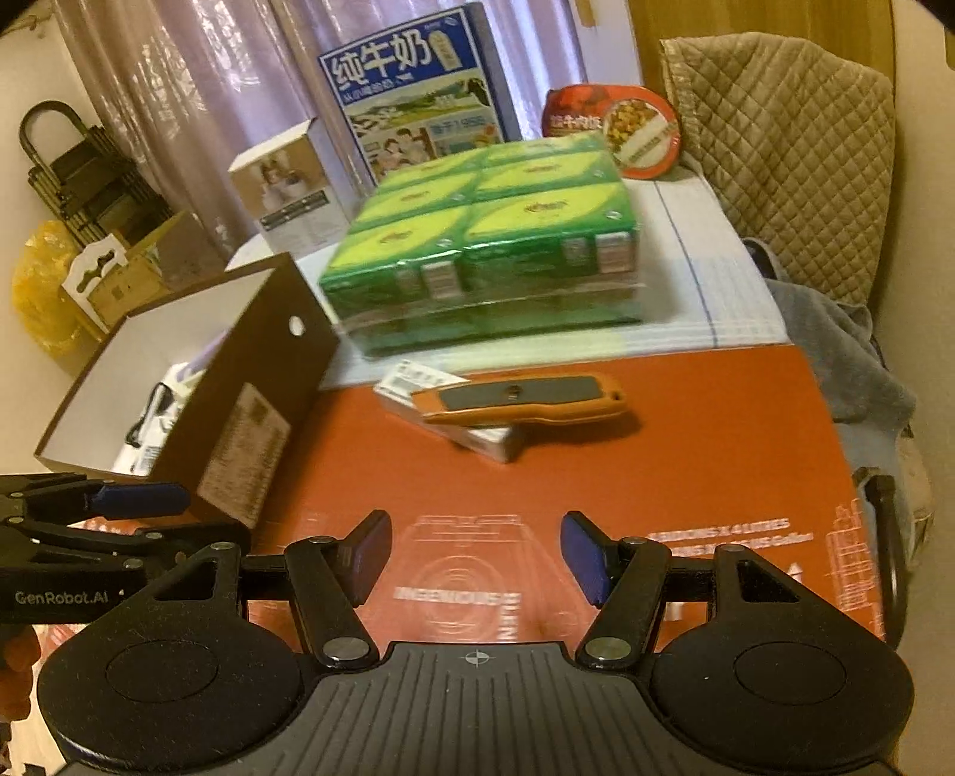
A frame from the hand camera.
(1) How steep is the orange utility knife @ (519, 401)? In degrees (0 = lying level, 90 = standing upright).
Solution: 4 deg
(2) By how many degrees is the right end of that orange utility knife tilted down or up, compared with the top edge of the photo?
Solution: up by 4 deg
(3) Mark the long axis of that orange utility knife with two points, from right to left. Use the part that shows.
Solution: (625, 395) and (412, 409)
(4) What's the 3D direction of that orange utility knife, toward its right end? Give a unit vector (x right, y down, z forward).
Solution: (0.97, -0.07, -0.21)
